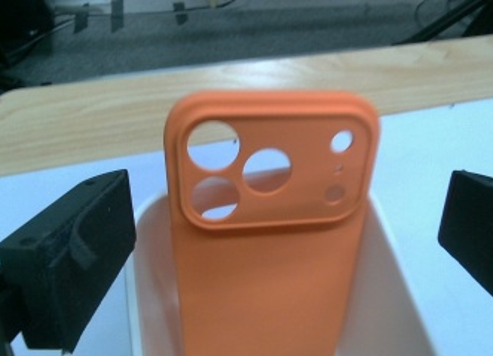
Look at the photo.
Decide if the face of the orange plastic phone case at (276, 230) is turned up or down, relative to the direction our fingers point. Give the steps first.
Normal (right, down, forward): [0.12, 0.44, -0.89]
Fingers: [0.02, -0.30, 0.95]
Result: down
